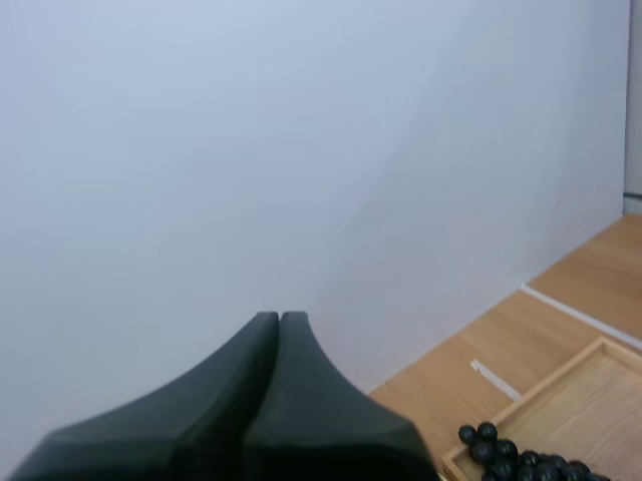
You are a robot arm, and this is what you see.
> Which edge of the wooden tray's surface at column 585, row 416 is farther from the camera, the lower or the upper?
upper
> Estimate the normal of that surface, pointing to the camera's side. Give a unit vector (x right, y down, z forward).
[-0.32, -0.82, -0.47]
